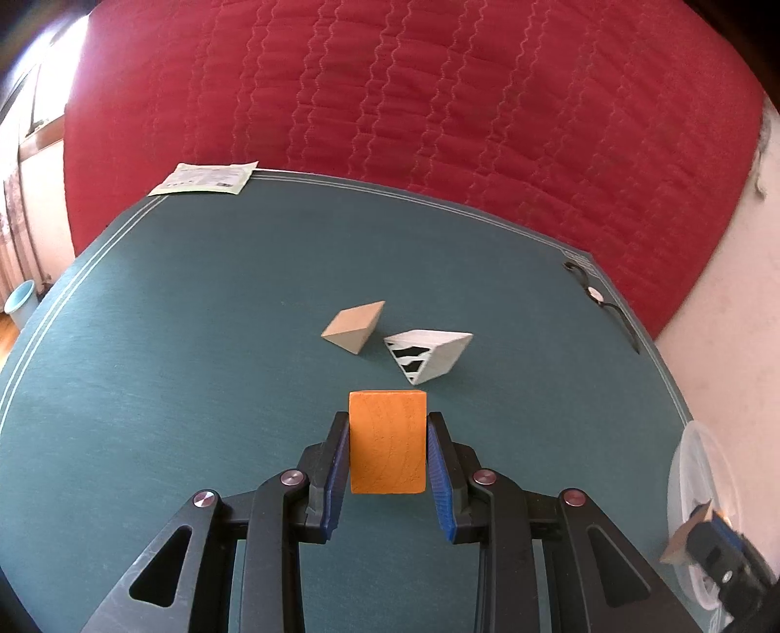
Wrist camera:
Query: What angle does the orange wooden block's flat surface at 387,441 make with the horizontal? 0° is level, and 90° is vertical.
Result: 39°
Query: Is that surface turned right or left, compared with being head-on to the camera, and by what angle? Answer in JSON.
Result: {"direction": "left", "degrees": 3}
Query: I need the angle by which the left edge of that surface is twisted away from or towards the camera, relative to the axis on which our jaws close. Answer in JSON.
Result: {"direction": "away", "degrees": 3}
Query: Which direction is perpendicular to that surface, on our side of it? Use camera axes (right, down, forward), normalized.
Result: (-0.05, -0.20, -0.98)
